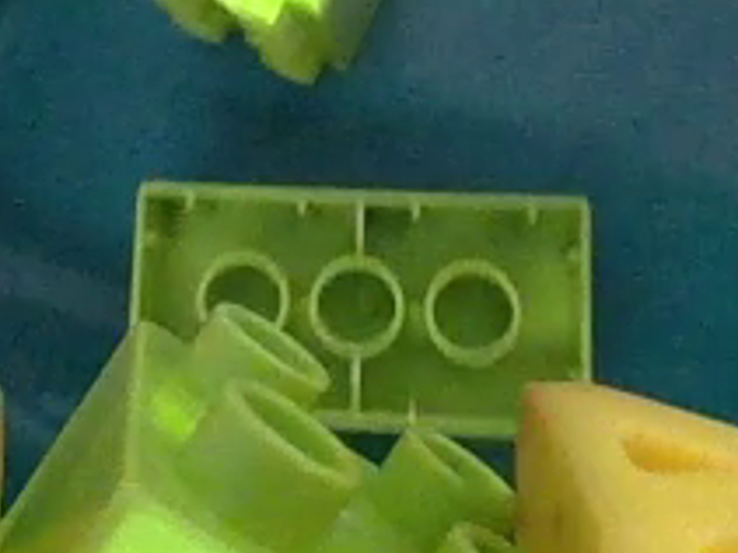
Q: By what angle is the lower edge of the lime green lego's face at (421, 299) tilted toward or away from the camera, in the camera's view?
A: 1 deg away.
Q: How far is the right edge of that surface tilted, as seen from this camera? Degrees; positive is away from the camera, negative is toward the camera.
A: -3
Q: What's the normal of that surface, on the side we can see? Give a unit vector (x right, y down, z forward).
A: (-0.09, 0.00, -1.00)
